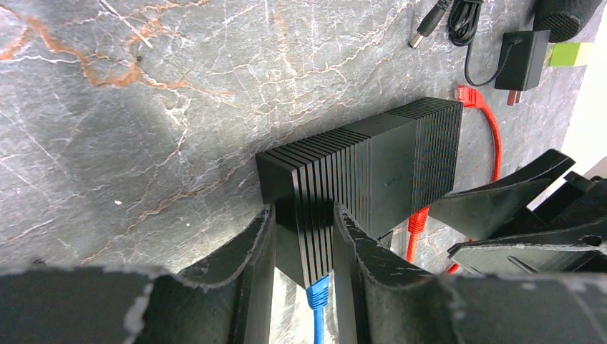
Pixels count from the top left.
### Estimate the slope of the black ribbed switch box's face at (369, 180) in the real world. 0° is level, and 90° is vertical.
1 degree

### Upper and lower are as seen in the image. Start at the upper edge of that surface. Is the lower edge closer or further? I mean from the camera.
further

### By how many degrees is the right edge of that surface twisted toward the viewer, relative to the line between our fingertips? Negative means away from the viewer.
-37

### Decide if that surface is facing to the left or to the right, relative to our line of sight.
right

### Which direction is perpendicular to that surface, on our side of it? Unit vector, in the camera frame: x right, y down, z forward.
[0.60, 0.27, -0.76]

